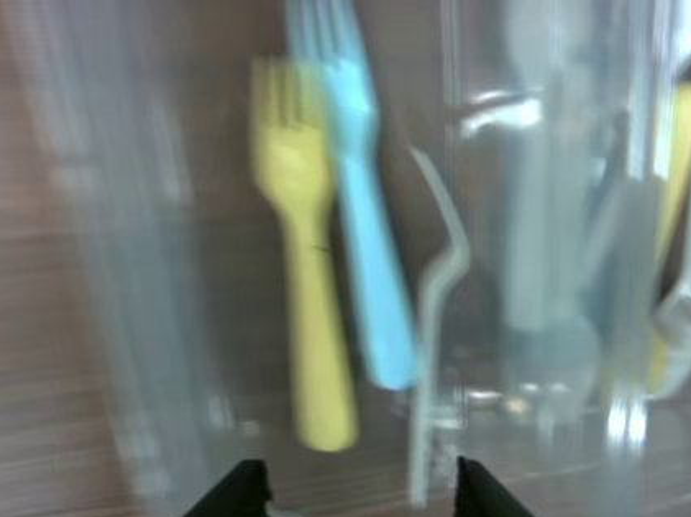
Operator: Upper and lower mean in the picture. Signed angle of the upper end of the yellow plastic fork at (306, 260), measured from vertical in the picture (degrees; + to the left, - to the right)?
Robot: 7
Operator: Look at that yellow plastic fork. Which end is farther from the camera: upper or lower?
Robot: The lower end
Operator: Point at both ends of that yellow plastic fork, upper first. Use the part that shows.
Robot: (280, 59) and (331, 451)
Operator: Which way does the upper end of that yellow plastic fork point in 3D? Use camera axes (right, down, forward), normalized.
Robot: x=-0.10, y=-0.95, z=-0.29
